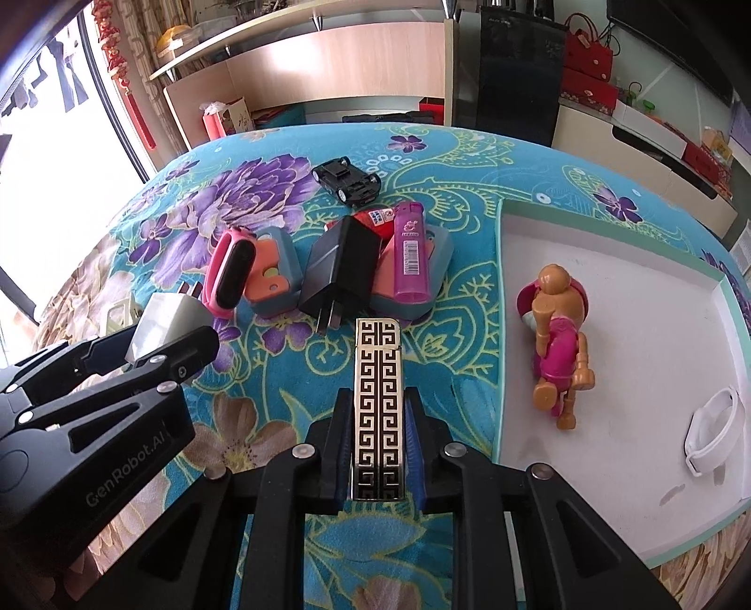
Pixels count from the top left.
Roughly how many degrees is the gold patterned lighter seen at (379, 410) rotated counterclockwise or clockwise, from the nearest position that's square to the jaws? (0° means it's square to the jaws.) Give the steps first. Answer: Ends: upper (377, 318); lower (380, 501)
Axis, lower to upper (right, down, forward): x=-0.01, y=-0.86, z=0.51
Fingers: x=-0.01, y=-0.20, z=0.98
Result: Counterclockwise by 1 degree
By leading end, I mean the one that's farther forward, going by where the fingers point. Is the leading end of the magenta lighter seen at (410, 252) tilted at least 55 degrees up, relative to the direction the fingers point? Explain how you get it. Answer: Ends: upper (408, 201); lower (412, 303)
Axis, lower to upper (right, down, forward): x=0.05, y=-0.83, z=0.56
Fingers: x=-0.01, y=-0.20, z=0.98
Result: No
